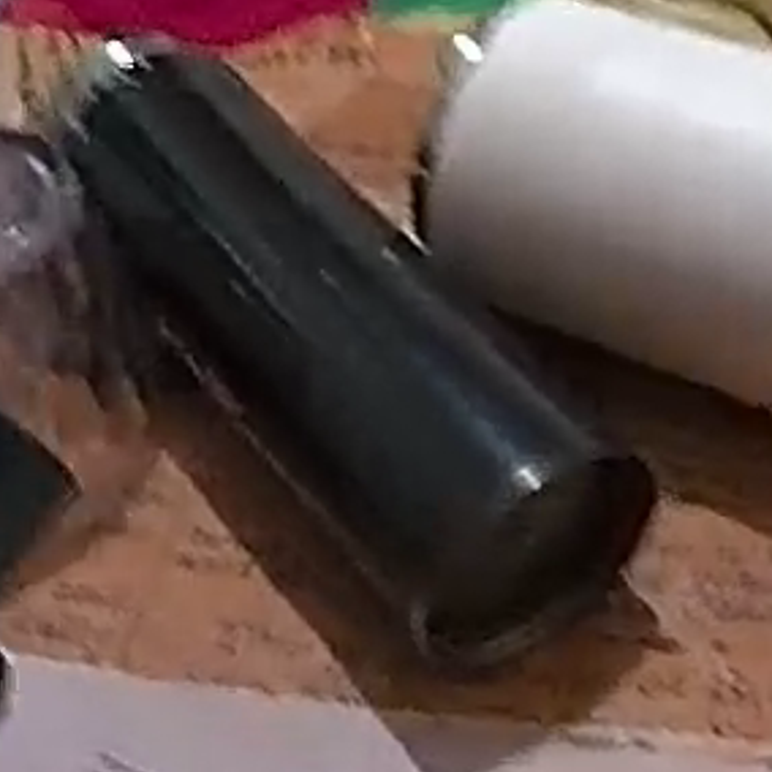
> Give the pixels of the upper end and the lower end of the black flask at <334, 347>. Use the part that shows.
<96, 69> and <577, 619>
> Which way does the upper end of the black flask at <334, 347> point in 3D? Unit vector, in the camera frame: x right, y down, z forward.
[-0.54, -0.61, 0.59]
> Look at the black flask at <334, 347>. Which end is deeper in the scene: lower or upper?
upper
